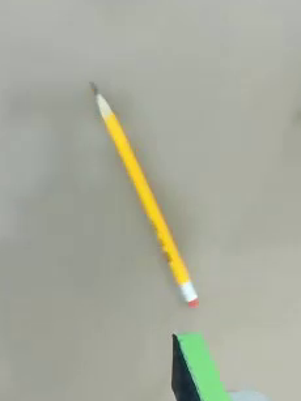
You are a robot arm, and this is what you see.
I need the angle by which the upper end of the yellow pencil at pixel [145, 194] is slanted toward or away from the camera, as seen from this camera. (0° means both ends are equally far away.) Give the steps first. Ends: upper [92, 83]; lower [194, 307]
Axis, lower to upper (right, down, forward): x=-0.41, y=-0.90, z=-0.11
Result: 6° toward.
